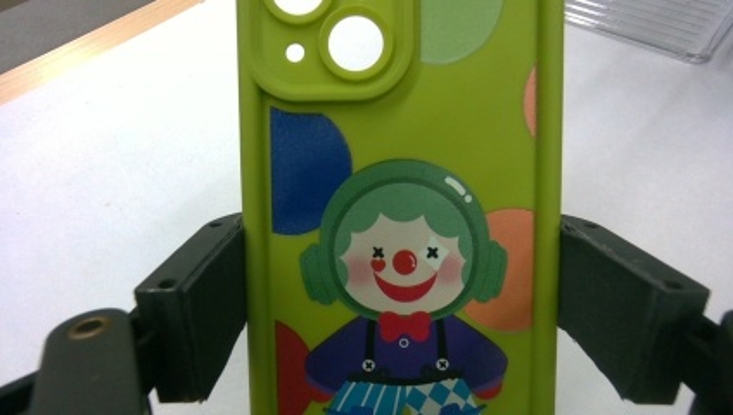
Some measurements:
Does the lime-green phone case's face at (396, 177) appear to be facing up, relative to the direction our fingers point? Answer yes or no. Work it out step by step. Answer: Normal (right, down, forward): (-0.01, 0.10, -0.99)
Fingers: (0.00, -0.30, 0.95)
Result: yes
